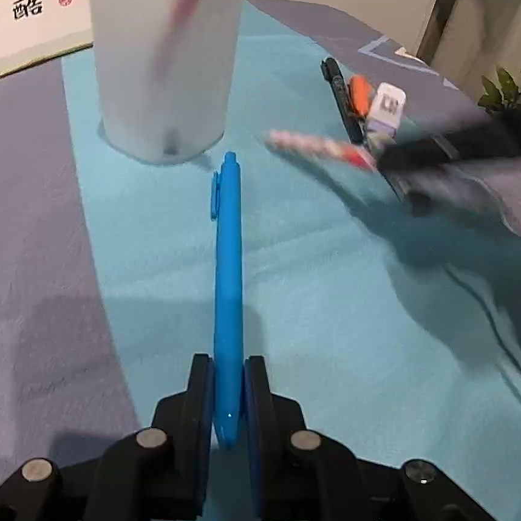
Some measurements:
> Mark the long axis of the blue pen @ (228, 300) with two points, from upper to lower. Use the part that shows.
(226, 152) and (230, 448)
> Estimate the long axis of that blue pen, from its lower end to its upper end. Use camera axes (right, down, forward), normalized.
x=-0.06, y=-0.80, z=0.59
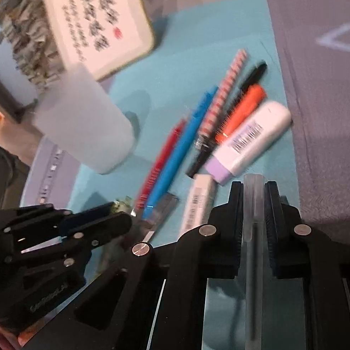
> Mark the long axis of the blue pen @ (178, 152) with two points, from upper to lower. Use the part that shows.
(216, 86) and (145, 219)
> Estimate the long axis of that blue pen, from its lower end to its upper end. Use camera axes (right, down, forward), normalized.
x=0.45, y=-0.87, z=0.20
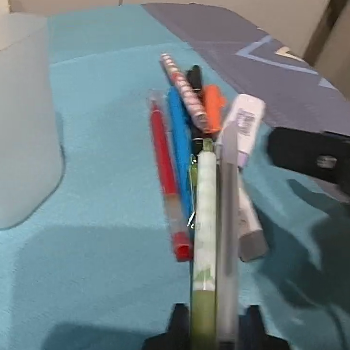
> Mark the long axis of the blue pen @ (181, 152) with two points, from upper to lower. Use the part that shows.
(175, 86) and (188, 219)
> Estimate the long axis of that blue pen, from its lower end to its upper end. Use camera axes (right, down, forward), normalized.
x=-0.07, y=-0.78, z=0.63
